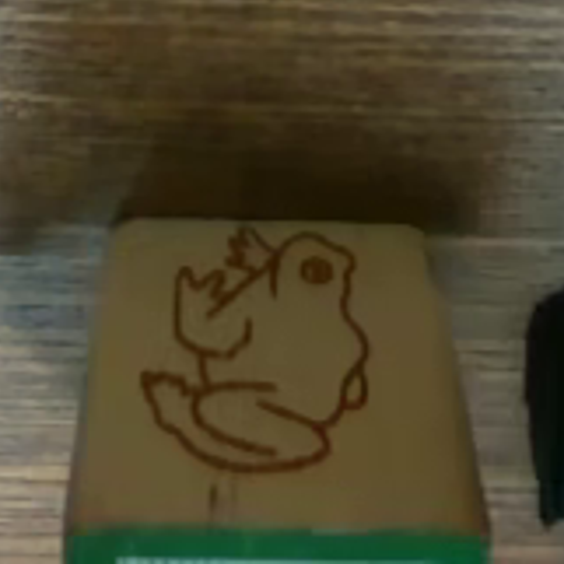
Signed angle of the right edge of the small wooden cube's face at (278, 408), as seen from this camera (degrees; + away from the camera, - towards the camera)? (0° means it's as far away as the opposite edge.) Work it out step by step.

Normal (right, down, forward): [0.05, -0.68, -0.73]
Result: 4

